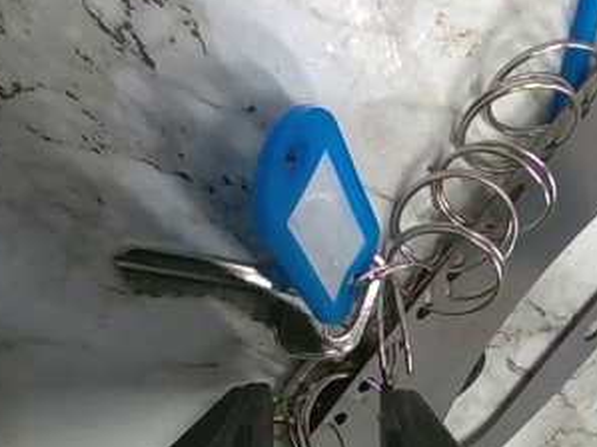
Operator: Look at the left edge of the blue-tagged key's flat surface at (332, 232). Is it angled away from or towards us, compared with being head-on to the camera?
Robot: Towards.
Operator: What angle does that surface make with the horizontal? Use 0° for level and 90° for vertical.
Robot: 27 deg.
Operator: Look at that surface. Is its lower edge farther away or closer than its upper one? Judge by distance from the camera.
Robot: Farther away.
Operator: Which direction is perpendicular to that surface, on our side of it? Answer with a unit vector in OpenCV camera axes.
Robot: [0.80, 0.33, -0.51]
